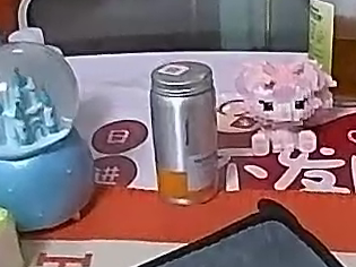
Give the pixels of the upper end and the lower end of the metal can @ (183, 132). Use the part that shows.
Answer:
(180, 61) and (187, 204)
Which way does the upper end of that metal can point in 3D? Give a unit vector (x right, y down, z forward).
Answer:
x=-0.06, y=-0.92, z=-0.39
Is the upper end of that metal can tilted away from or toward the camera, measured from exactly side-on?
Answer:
toward
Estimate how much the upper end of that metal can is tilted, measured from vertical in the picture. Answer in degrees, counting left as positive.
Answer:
3
